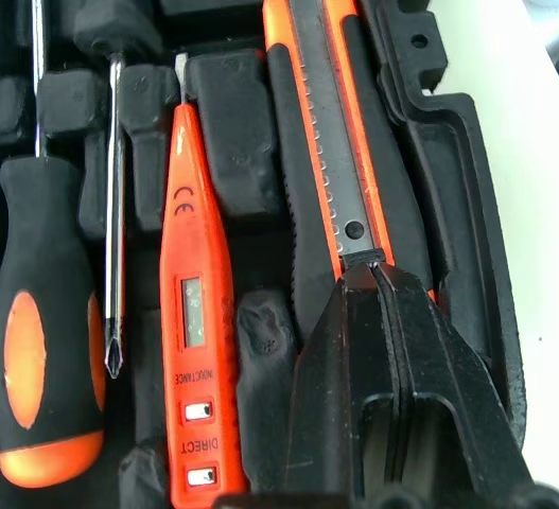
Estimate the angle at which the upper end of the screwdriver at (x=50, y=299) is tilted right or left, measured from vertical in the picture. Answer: left by 4 degrees
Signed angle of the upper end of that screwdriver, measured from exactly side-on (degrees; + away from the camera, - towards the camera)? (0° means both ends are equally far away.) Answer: 19
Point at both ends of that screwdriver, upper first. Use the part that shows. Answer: (x=39, y=123) and (x=61, y=481)
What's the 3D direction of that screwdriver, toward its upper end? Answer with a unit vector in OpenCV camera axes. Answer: [-0.21, -0.93, 0.32]
